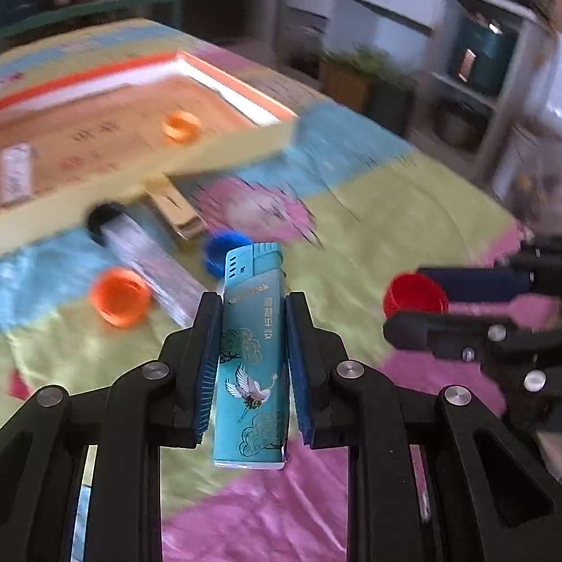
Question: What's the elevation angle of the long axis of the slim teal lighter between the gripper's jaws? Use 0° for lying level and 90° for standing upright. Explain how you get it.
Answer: Ends: upper 255,242; lower 251,468
Axis, lower to upper (right, down, forward): x=-0.02, y=-0.91, z=0.42
Up: x=0.13, y=-0.60, z=-0.79
Result: 12°.

